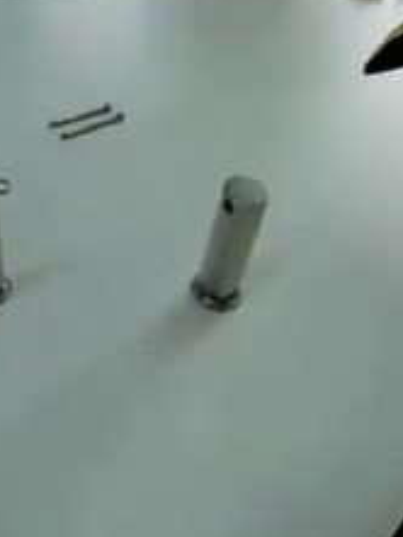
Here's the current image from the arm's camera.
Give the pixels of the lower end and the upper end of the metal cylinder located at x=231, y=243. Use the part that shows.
x=209, y=308 and x=251, y=177
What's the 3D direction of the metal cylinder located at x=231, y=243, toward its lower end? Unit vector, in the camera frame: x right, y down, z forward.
(-0.19, 0.68, 0.71)
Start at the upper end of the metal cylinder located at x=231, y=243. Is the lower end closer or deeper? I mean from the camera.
Deeper.
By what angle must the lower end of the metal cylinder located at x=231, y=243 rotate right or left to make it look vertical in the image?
Turn it right by 18°.
